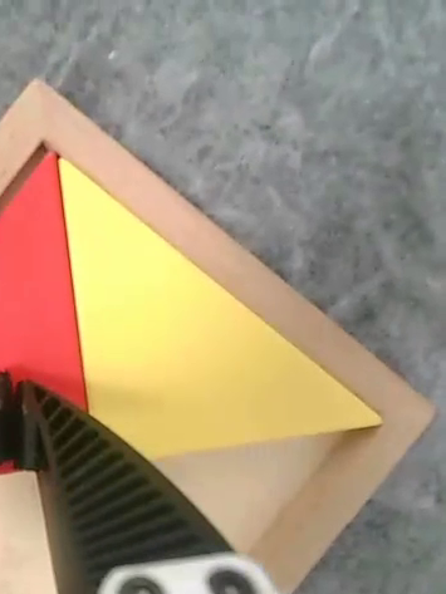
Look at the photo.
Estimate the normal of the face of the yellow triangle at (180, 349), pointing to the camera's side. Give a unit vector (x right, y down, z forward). [0.39, 0.11, -0.92]
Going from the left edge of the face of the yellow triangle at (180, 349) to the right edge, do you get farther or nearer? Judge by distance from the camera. Farther
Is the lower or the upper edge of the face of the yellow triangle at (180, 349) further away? Lower
